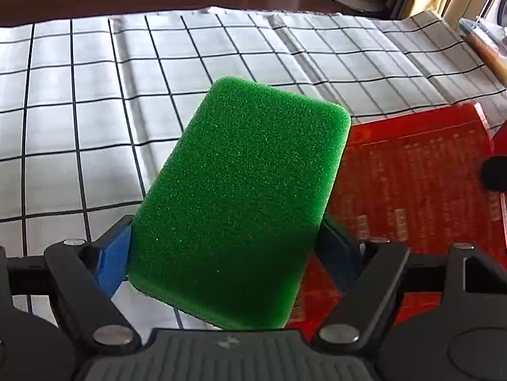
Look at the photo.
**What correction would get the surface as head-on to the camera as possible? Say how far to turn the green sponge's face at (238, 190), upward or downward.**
Turn it 29° downward.

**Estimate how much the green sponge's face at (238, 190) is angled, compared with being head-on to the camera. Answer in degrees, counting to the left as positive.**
2

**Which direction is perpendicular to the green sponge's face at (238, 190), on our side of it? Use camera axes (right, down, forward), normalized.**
x=0.01, y=-0.48, z=-0.88

